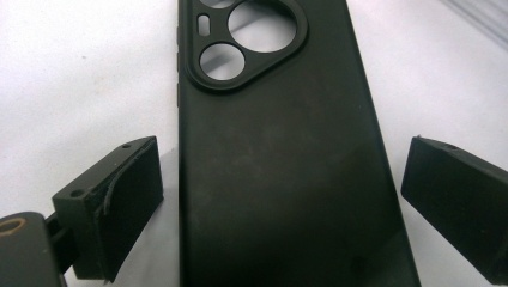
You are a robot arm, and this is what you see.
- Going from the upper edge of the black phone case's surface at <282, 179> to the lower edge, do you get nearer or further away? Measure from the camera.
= nearer
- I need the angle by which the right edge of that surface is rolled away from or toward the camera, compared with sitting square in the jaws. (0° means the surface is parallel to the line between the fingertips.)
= 3° away
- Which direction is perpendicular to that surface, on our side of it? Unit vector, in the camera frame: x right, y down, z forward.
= (0.05, -0.31, -0.95)
